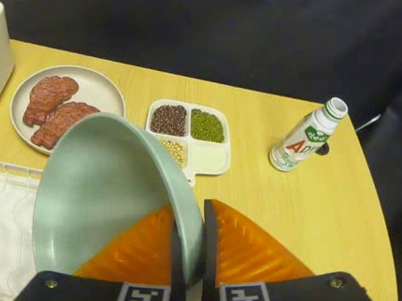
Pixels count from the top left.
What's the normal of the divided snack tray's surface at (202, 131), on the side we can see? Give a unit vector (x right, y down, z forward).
x=0.29, y=-0.48, z=-0.83

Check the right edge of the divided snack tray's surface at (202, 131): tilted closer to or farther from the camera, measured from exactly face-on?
farther

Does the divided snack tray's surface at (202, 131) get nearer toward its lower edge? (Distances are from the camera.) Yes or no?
yes

